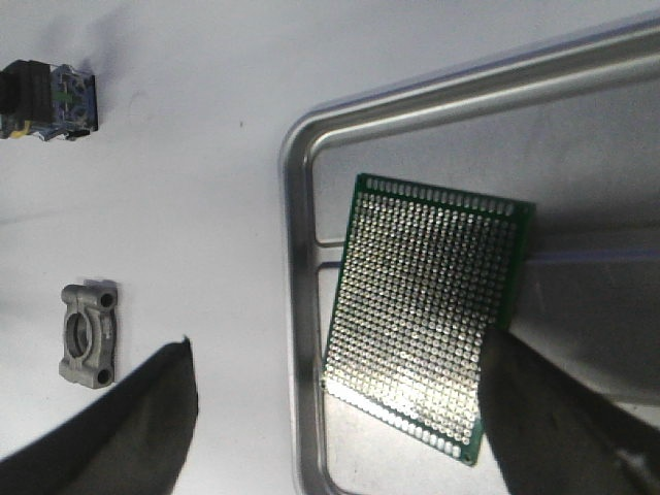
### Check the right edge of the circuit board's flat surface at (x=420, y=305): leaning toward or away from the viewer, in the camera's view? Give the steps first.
Normal (right, down, forward): x=-0.63, y=0.01, z=-0.77
Result: toward

